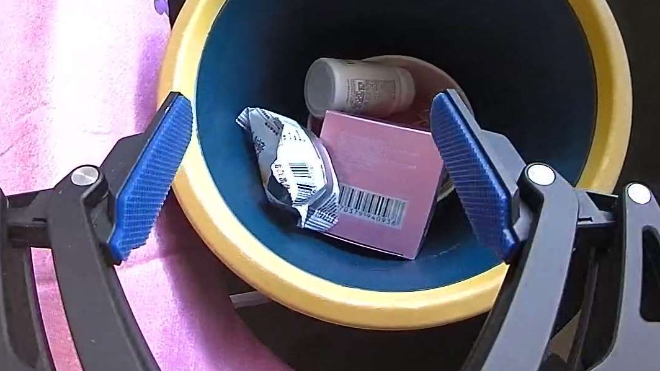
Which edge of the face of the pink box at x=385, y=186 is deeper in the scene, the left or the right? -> Left
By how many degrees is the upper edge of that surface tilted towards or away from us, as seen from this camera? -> Towards by 8°
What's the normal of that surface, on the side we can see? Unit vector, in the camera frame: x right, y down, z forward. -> (-0.37, 0.12, -0.92)
